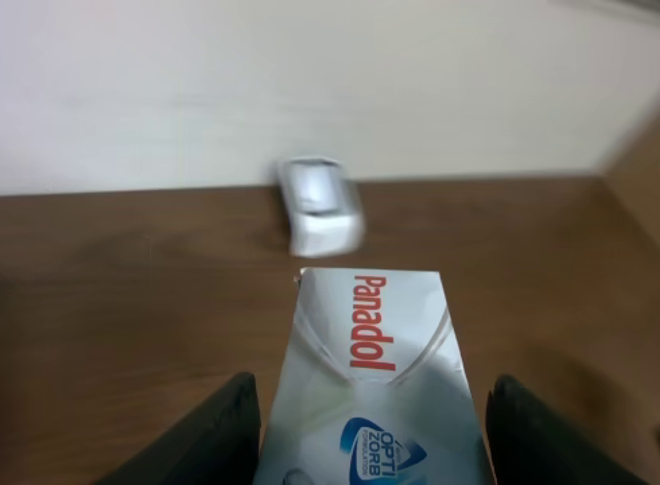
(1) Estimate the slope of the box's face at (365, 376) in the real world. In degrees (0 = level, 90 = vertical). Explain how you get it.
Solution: Normal (right, down, forward): (-0.09, -0.79, -0.60)
Up: (0.27, -0.60, -0.75)
Result: 25 deg
